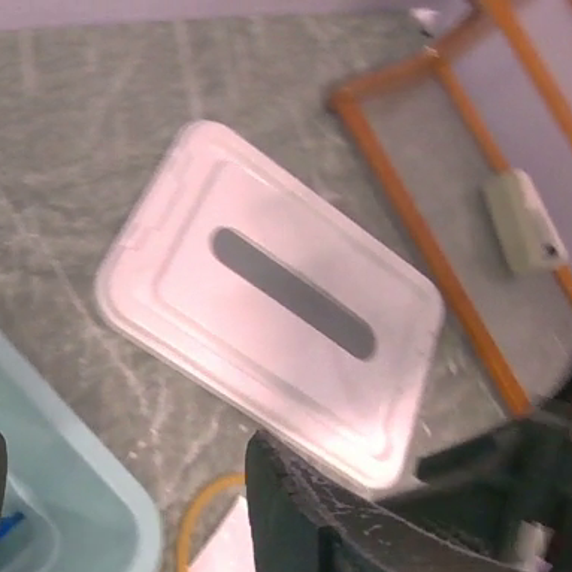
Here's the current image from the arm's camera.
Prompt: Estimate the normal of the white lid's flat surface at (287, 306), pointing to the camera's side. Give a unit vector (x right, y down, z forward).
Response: (0.56, -0.36, -0.75)

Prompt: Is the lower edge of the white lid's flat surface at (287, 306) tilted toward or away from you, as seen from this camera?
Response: toward

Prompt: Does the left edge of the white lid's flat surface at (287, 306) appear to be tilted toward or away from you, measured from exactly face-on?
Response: toward

